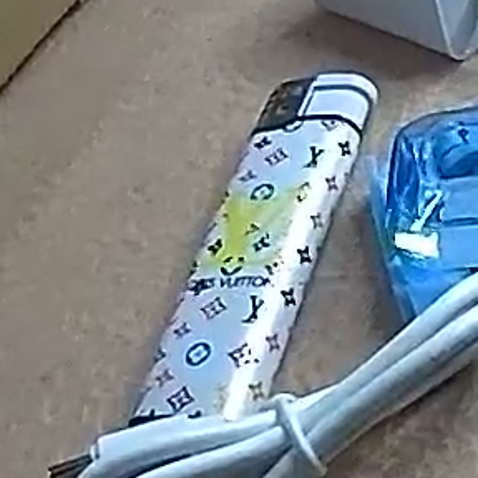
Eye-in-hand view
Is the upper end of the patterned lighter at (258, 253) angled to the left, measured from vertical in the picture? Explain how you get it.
Ends: upper (343, 67); lower (184, 443)
Result: no
